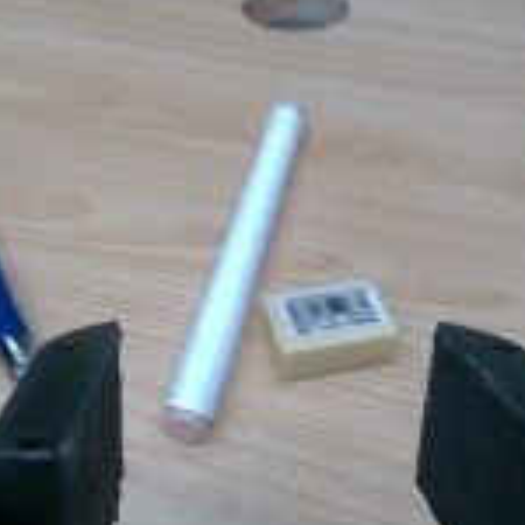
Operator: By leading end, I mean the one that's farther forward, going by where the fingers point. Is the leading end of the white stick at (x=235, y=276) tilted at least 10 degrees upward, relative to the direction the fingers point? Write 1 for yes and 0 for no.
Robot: 1
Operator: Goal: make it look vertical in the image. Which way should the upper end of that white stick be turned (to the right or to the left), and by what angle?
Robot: turn it 18 degrees left
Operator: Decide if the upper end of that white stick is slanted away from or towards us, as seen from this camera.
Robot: away
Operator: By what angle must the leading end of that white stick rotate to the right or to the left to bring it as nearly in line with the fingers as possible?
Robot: turn it 17 degrees left
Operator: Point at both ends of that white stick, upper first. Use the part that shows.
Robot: (x=291, y=105) and (x=181, y=439)
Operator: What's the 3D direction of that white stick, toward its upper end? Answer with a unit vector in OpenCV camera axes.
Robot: (0.19, -0.64, 0.74)
